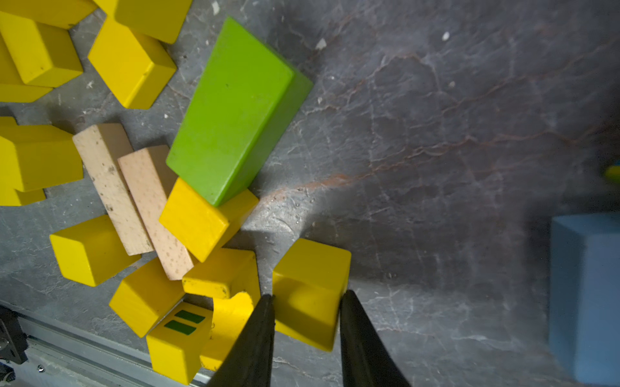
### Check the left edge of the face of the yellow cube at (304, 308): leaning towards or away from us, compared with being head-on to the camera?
away

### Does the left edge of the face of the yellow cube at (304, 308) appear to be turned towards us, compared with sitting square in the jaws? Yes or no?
no

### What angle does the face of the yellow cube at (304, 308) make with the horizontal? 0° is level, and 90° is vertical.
9 degrees

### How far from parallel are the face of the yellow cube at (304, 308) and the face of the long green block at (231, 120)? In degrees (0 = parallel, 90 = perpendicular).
8 degrees

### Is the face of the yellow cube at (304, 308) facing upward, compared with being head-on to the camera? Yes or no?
no

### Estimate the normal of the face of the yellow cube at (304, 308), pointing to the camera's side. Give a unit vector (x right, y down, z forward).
x=-0.28, y=0.16, z=-0.95

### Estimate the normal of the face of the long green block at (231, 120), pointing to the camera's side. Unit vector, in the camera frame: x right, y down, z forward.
x=-0.25, y=0.30, z=-0.92

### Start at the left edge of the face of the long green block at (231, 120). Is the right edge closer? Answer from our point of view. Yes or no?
yes

